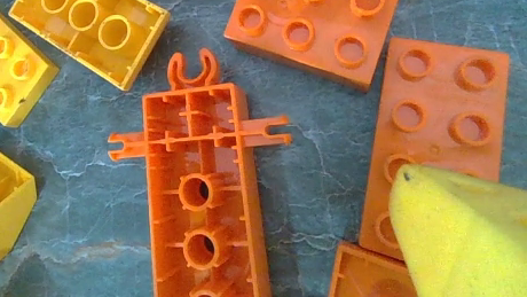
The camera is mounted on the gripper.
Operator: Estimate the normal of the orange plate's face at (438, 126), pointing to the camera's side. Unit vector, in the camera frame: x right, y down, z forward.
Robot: x=-0.17, y=-0.03, z=-0.99
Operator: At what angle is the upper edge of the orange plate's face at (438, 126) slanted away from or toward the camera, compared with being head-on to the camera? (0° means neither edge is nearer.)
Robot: 5° away
